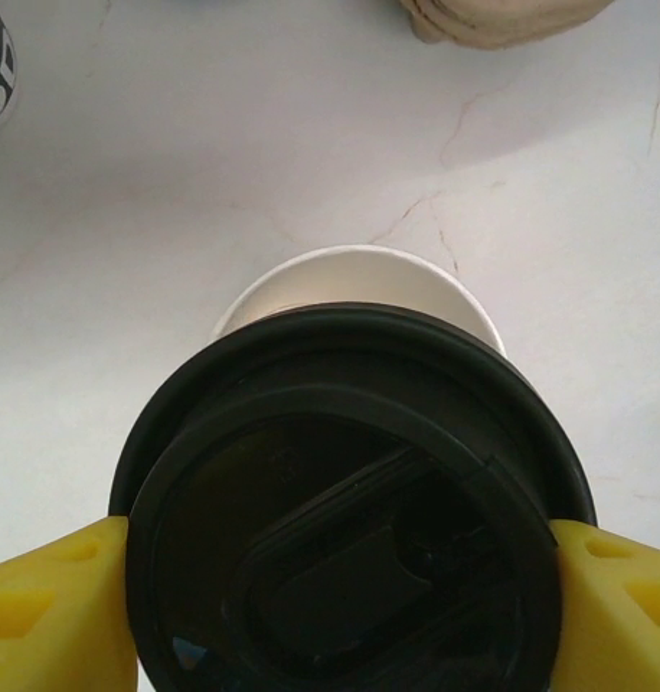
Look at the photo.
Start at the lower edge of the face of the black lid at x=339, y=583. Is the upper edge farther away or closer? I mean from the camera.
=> closer
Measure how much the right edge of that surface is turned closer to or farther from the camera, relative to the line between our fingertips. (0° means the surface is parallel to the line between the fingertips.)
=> closer by 6 degrees
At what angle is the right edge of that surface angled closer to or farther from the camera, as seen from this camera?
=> closer by 7 degrees
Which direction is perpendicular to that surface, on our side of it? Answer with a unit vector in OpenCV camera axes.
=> [-0.12, 0.11, -0.99]
